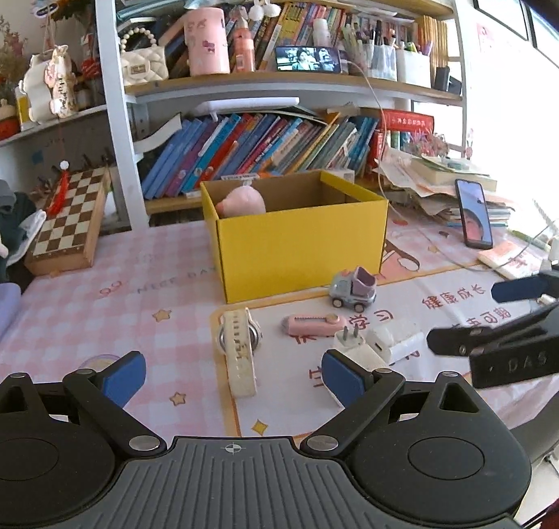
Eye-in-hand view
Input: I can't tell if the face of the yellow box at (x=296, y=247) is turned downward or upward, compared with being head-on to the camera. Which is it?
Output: Down.
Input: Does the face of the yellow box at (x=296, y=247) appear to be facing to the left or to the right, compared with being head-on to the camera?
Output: Right.
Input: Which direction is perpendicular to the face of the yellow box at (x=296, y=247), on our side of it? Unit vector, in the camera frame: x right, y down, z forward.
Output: [0.31, 0.47, -0.83]
